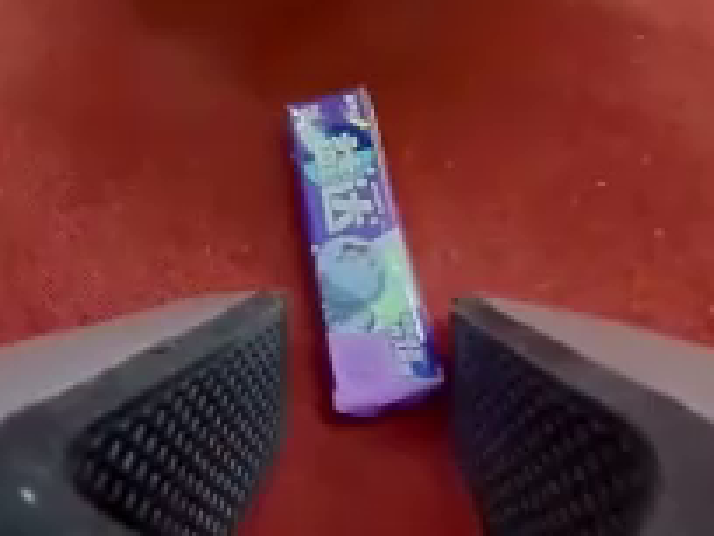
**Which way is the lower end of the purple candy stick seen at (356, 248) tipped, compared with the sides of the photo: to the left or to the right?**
Right.

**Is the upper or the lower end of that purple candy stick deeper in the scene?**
Upper.

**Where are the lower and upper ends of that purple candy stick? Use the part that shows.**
(392, 411) and (325, 95)

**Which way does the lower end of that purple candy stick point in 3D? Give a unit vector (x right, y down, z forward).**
[0.20, 0.93, -0.32]

